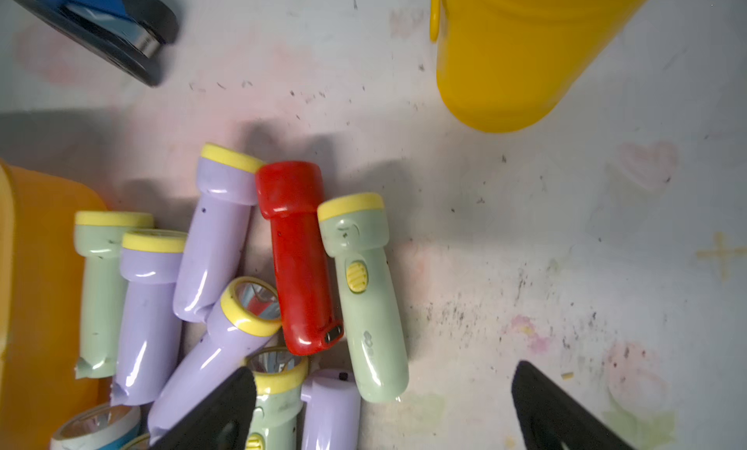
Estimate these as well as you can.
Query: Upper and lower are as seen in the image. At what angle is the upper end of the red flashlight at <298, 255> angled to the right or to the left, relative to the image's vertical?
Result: Left by 9°
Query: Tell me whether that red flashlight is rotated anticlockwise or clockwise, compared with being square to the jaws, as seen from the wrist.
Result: Anticlockwise
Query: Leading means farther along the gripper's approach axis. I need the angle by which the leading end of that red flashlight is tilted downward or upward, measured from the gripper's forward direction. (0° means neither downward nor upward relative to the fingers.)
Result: Up by 61°
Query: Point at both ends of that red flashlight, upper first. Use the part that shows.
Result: <283, 161> and <313, 353>
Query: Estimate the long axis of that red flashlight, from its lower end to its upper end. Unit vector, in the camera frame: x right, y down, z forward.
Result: x=-0.17, y=-0.98, z=0.04
